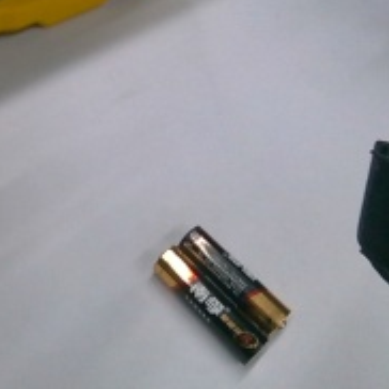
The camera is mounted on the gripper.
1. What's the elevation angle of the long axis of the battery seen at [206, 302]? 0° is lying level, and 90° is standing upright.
2°
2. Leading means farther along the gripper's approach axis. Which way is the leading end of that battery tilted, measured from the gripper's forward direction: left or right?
Left
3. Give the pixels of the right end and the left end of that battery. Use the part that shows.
[257, 352] and [160, 256]
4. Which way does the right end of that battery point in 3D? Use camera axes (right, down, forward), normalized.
[0.73, 0.63, -0.26]
